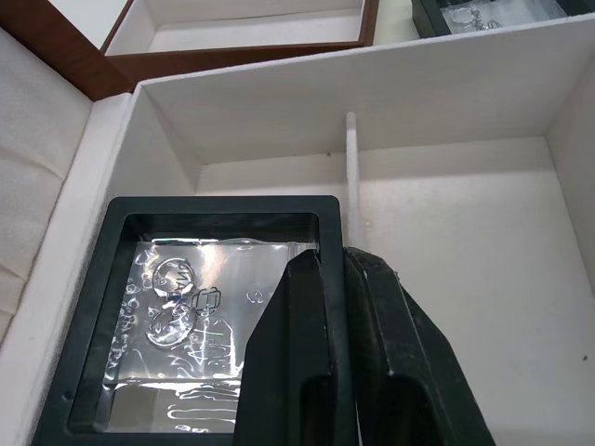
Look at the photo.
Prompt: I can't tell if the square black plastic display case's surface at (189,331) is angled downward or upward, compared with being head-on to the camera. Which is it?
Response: Up.

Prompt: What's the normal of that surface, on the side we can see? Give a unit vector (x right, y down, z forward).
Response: [0.00, -0.48, -0.88]

